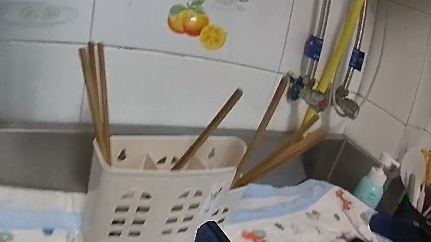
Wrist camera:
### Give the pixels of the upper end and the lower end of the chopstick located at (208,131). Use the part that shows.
(241,89) and (173,171)

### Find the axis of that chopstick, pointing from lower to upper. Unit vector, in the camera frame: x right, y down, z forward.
x=0.64, y=-0.76, z=-0.11

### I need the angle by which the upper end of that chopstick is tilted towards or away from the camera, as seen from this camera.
9 degrees towards

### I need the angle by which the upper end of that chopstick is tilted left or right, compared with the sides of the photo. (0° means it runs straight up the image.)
40 degrees right

